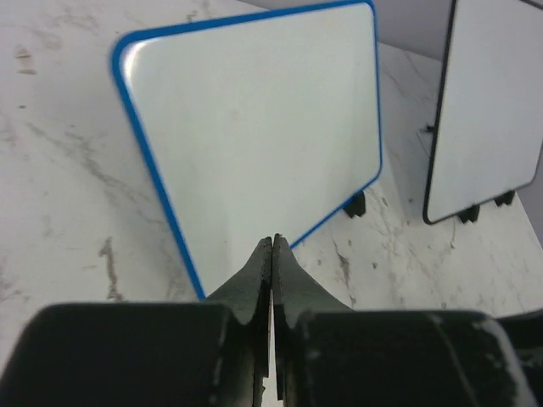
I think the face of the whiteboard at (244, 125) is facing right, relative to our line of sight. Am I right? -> Yes
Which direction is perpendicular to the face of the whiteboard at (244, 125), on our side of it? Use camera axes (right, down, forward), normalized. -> (0.69, 0.21, -0.70)
